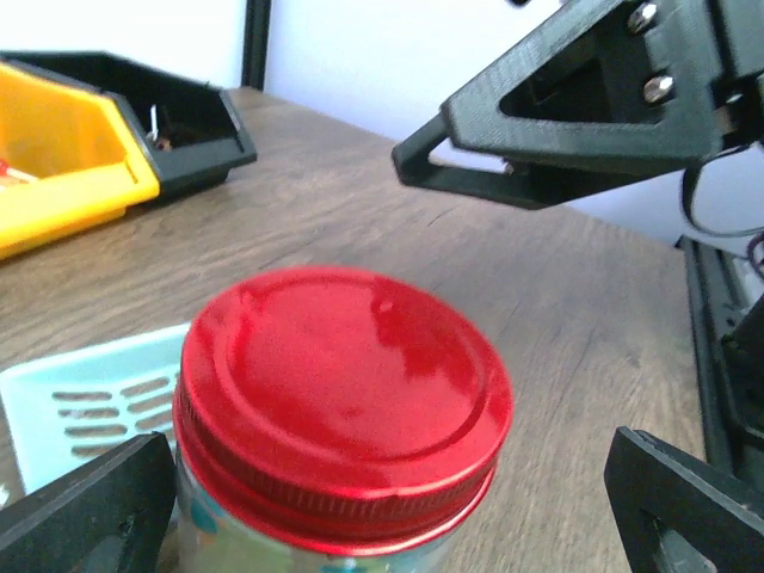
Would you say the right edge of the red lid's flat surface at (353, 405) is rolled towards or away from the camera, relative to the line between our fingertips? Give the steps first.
Normal (right, down, forward): [0.22, -0.80, -0.55]
Line between the fingertips: [1.00, -0.01, -0.02]
Result: away from the camera
